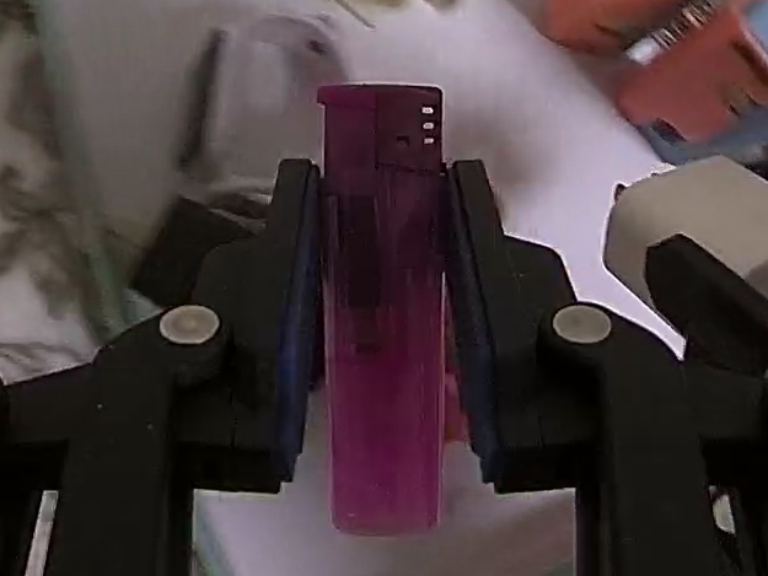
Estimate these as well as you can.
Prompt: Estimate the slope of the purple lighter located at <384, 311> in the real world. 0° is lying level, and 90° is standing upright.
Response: 13 degrees

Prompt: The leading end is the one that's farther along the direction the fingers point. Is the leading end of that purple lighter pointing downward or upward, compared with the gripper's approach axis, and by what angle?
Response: up by 63 degrees

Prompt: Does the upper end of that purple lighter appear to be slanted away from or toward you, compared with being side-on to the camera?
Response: toward

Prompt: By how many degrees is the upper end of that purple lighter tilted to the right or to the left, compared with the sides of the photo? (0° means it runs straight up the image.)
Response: left by 1 degree

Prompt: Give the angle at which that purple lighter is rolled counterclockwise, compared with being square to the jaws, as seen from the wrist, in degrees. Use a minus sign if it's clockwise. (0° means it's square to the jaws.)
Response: 2

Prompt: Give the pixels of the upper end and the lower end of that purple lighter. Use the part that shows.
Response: <379, 84> and <389, 534>

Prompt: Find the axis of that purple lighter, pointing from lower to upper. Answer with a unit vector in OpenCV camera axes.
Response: x=-0.02, y=-0.98, z=-0.18

